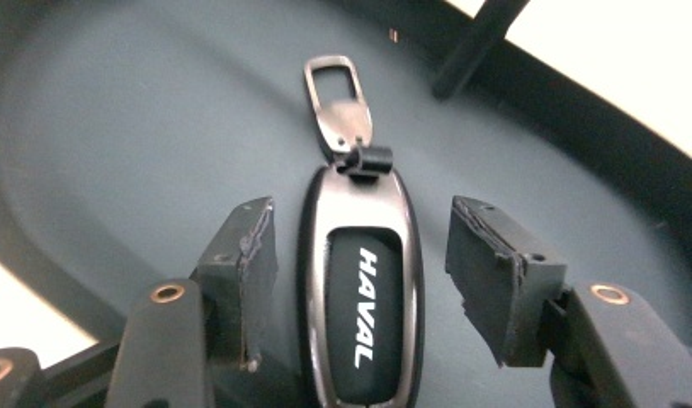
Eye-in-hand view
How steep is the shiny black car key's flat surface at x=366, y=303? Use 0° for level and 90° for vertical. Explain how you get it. Normal (right, down, forward): (0.10, -0.28, -0.96)
Up: (0.13, -0.26, -0.96)
Result: 2°
